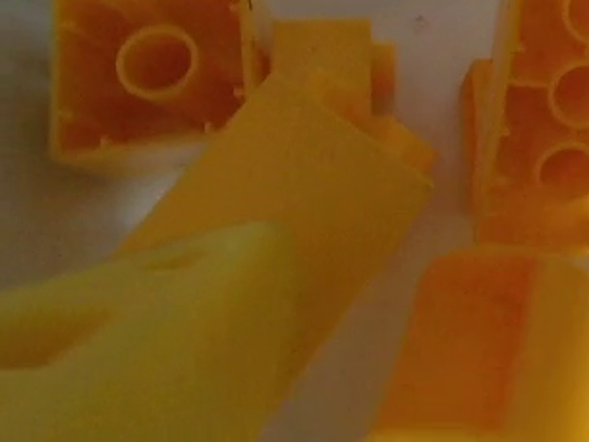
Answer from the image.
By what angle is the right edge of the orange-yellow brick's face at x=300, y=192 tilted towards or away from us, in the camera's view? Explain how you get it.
Normal (right, down, forward): x=-0.10, y=-0.04, z=-0.99
Result: 5 deg towards.
